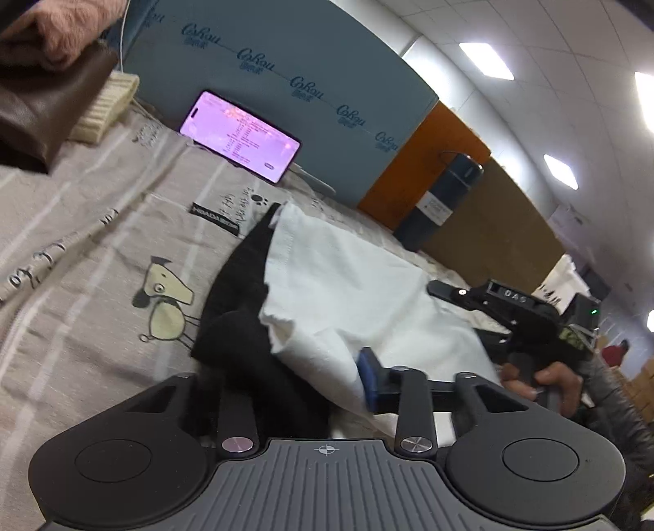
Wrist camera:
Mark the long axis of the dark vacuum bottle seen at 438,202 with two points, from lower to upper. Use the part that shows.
402,245 and 473,159
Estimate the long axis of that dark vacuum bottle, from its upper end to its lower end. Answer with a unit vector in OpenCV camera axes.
x=-0.56, y=0.73, z=0.39
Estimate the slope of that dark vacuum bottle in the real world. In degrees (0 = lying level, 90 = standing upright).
88 deg.
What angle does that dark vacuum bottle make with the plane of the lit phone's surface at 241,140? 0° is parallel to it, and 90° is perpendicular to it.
20 deg.
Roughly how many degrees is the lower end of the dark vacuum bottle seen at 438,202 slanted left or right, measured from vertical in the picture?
39 deg left.
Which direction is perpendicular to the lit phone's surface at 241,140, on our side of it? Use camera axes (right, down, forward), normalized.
x=0.37, y=0.28, z=-0.89
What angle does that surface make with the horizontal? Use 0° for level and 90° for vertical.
68 deg.
